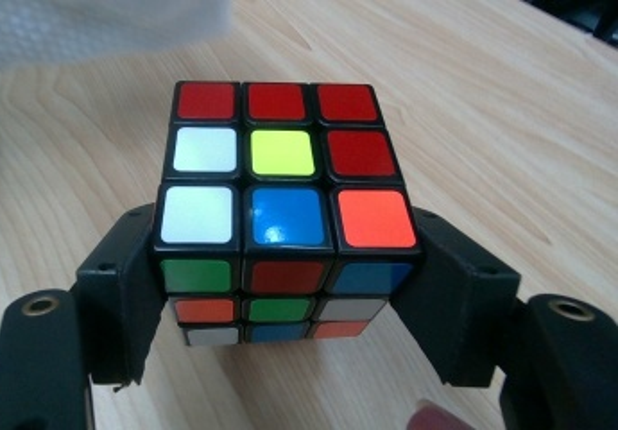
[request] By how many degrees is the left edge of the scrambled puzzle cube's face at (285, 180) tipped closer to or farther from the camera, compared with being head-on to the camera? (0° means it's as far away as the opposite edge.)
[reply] 9 degrees closer.
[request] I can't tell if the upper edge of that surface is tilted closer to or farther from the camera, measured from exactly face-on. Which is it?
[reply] Farther.
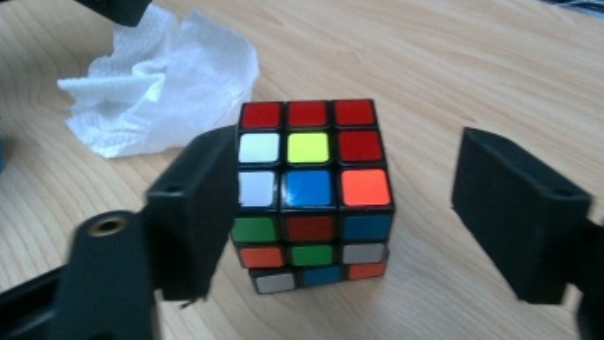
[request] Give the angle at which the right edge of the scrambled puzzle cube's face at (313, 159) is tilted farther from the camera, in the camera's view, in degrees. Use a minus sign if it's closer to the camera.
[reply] -3
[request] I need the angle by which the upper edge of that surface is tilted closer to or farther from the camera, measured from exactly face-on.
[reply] 37 degrees farther.
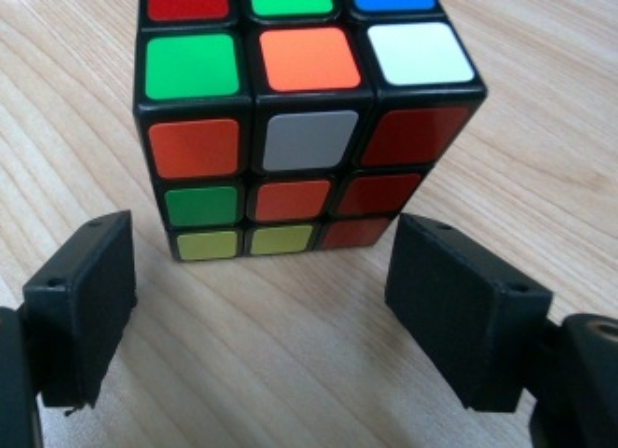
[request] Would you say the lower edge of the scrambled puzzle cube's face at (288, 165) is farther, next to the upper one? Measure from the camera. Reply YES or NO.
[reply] YES
